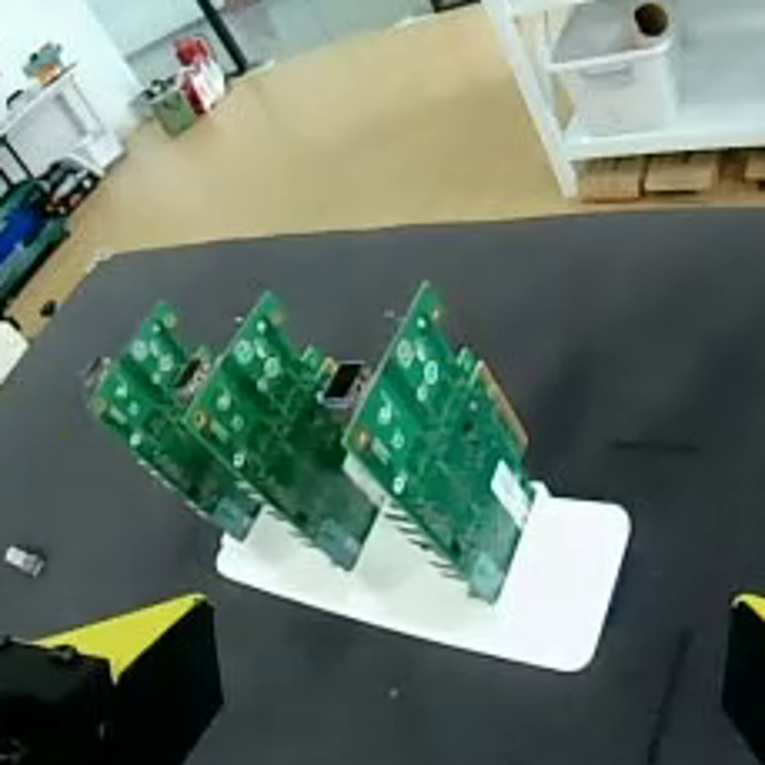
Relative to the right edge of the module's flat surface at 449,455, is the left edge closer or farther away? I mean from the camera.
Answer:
closer
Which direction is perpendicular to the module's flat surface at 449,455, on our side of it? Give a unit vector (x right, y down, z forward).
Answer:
x=0.78, y=0.07, z=-0.62
